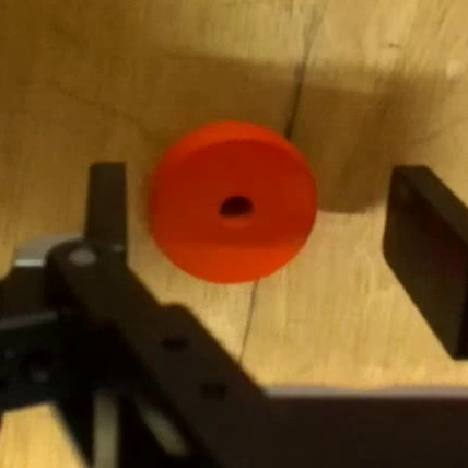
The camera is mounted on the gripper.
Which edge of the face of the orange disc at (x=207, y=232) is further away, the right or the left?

right

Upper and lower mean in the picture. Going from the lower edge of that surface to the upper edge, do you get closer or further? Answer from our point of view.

closer

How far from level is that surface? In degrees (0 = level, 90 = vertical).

4 degrees

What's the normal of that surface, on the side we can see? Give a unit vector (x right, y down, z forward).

x=0.15, y=0.48, z=-0.86

